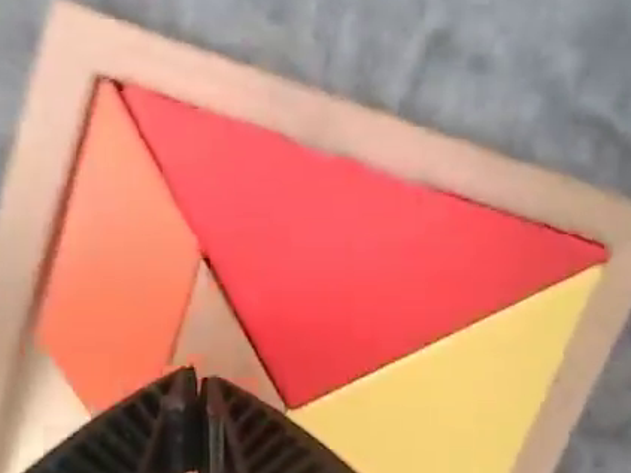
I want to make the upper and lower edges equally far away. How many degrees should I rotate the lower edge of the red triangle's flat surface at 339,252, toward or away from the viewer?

Turn it toward the viewer by 10°.

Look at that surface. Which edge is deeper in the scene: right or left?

Right.

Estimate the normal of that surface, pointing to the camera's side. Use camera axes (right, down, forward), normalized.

(0.13, 0.15, -0.98)

